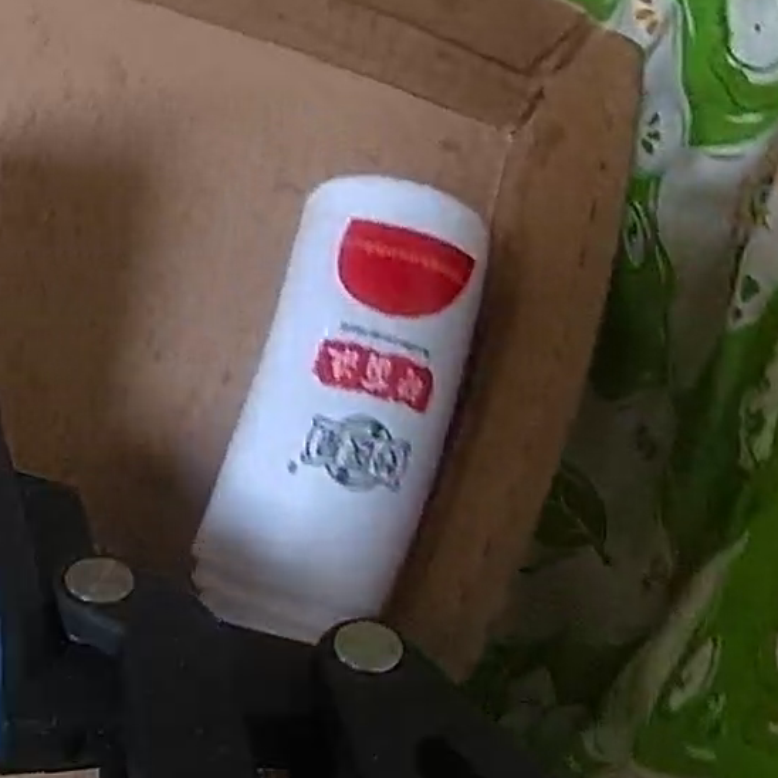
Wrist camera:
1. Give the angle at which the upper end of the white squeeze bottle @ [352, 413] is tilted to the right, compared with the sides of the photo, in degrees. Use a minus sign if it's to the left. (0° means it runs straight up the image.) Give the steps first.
Ends: upper [406, 181]; lower [274, 637]
Result: 16
